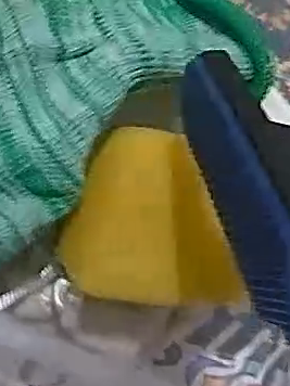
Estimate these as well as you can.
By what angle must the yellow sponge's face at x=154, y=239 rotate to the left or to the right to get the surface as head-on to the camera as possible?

turn it left by 14 degrees

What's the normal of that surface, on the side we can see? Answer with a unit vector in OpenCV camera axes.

x=0.22, y=0.02, z=-0.98

